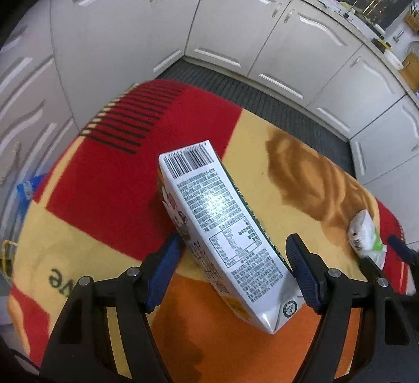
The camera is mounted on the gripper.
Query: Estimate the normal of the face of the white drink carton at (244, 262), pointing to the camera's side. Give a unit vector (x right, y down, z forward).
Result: [0.26, -0.33, -0.91]
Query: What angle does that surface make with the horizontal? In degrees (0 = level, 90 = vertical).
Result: 3 deg
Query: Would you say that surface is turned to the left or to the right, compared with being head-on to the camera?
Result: Right
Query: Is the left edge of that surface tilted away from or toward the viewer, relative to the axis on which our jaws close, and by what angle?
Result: 21 deg toward
